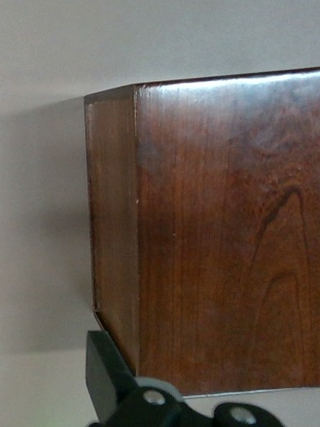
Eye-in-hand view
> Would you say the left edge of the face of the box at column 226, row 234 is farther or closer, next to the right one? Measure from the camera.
closer
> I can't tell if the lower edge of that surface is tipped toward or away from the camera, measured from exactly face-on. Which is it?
away
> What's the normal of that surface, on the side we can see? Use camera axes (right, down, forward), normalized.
x=0.37, y=0.22, z=-0.90
